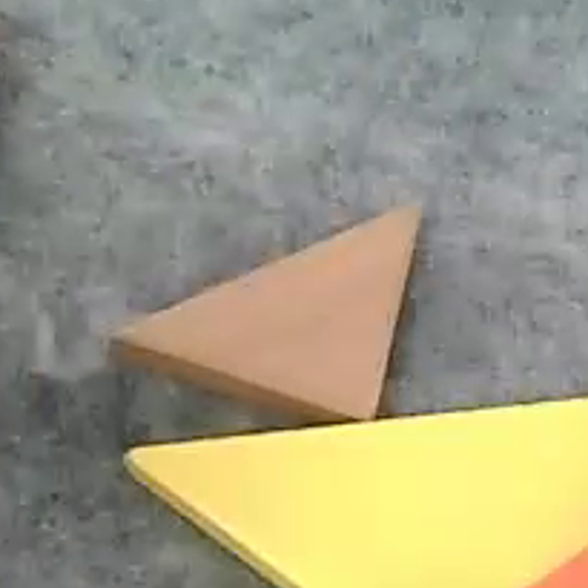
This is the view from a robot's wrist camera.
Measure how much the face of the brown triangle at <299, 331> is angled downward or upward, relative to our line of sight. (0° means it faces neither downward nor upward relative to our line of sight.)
Up by 24°.
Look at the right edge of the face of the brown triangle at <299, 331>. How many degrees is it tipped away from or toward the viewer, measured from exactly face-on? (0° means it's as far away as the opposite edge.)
Away by 10°.
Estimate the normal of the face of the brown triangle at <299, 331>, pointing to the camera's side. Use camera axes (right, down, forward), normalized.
[0.15, -0.43, -0.89]
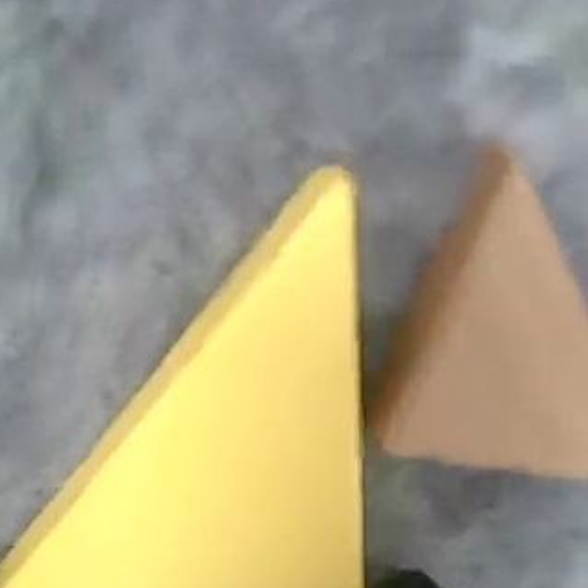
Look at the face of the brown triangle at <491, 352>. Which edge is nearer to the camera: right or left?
Left.
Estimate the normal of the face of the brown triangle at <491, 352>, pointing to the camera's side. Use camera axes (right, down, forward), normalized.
[0.25, 0.39, -0.89]
